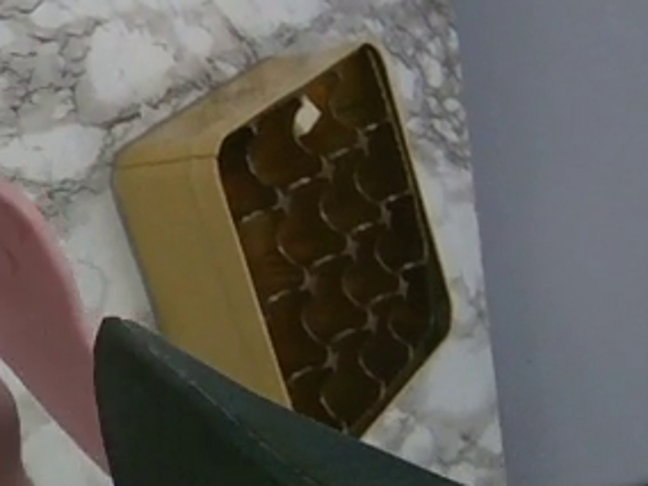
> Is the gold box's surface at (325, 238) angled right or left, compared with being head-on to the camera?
Right
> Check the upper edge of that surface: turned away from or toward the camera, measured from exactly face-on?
Away
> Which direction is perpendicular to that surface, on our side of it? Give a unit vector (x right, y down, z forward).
x=0.86, y=-0.07, z=-0.51
